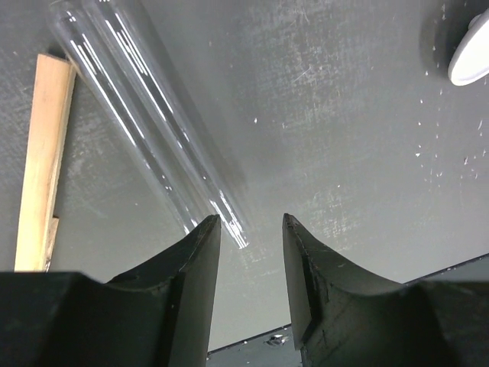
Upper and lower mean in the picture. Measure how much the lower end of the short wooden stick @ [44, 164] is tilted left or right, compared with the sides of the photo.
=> 7° left.
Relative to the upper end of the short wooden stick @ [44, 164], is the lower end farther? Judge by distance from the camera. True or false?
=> True.
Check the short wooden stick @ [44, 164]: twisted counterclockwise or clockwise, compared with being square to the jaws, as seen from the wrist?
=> Clockwise.
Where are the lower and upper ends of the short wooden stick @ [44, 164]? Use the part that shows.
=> [31, 271] and [57, 57]
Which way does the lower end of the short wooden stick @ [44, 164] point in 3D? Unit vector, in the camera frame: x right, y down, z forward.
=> (-0.37, 0.85, 0.39)
